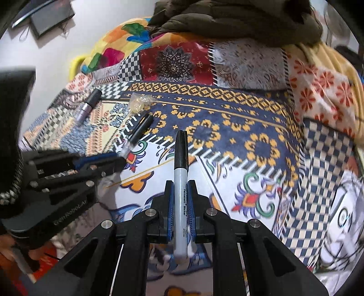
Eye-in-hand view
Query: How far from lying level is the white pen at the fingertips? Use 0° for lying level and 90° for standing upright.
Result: 8°
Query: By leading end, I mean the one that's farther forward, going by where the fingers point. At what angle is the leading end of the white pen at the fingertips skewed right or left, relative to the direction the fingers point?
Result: 1° right
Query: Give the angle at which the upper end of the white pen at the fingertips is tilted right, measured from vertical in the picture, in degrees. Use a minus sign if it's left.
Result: 0
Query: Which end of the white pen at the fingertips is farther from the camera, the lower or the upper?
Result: The upper end
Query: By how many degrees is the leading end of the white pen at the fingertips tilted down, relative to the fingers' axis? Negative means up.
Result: -37
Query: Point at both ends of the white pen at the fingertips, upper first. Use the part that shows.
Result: 181,130 and 180,263
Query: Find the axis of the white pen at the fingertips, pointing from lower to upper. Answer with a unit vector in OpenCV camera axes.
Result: x=-0.01, y=-0.77, z=0.64
